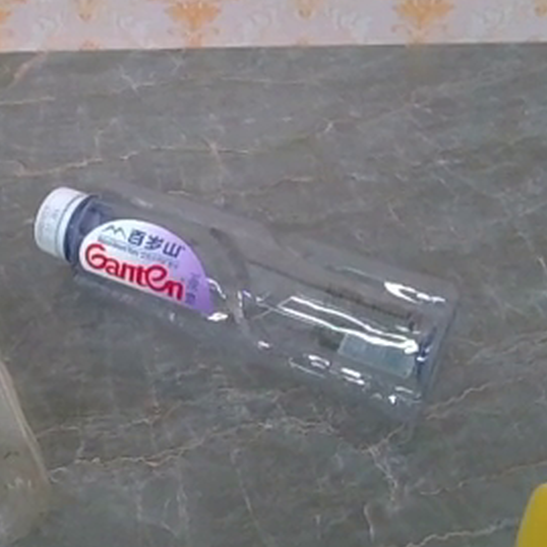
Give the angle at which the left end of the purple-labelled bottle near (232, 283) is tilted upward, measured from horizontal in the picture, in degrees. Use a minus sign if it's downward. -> 21
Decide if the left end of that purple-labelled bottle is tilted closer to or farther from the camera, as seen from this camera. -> farther
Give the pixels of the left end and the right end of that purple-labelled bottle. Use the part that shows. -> (40, 208) and (439, 364)
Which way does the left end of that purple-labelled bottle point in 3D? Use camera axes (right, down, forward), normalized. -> x=-0.91, y=-0.34, z=0.23
